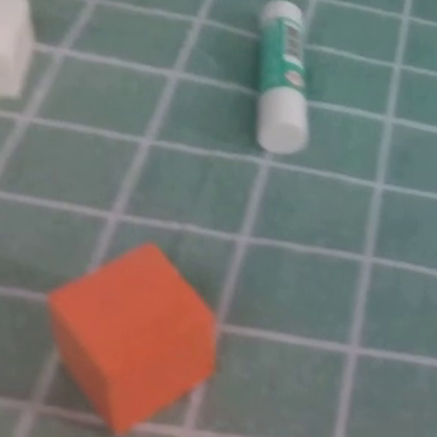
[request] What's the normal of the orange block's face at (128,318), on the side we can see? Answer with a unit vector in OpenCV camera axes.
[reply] x=0.05, y=-0.60, z=-0.80
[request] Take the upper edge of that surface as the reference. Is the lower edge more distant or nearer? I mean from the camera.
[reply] Nearer
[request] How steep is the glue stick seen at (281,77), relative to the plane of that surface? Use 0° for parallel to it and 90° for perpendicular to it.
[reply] 1°
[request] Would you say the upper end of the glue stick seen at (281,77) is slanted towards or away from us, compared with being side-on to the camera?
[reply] Away
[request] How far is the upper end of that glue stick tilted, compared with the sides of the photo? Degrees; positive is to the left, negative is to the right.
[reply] 0
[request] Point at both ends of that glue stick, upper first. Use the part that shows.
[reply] (281,0) and (281,153)
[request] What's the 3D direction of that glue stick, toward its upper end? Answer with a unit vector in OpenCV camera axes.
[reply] x=0.03, y=-0.78, z=0.62
